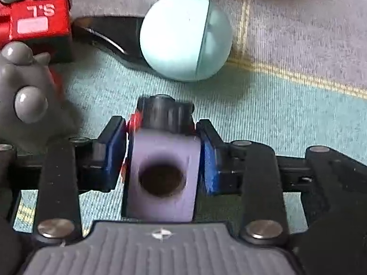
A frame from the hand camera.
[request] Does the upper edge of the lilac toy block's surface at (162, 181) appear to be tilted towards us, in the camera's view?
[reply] yes
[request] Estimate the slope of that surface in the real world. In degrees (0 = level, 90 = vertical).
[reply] 34°
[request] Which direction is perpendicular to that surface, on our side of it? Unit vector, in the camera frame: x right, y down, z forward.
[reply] (0.03, 0.12, -0.99)
